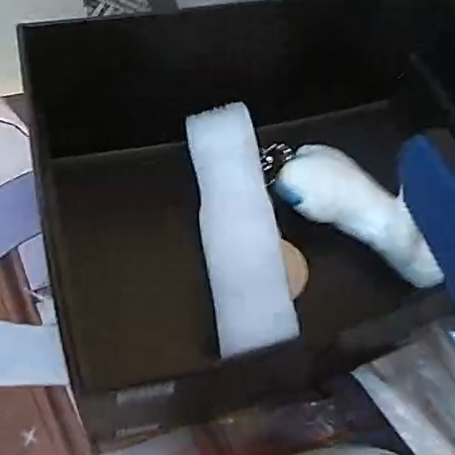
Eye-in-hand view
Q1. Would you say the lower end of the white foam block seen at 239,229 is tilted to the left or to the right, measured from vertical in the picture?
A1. right

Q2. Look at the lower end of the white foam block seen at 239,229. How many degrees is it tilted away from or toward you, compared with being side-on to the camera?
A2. 28 degrees toward

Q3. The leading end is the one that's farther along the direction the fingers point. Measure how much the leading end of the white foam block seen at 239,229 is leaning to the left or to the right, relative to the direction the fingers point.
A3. 7 degrees left

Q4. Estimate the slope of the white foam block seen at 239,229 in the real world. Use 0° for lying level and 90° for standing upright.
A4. 3 degrees

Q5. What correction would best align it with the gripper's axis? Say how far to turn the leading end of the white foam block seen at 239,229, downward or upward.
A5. turn it 22 degrees down

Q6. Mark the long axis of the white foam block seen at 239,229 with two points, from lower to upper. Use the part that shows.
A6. 264,349 and 214,108

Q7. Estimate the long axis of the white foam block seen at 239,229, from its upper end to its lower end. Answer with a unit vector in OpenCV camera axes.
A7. [0.17, 0.88, -0.45]

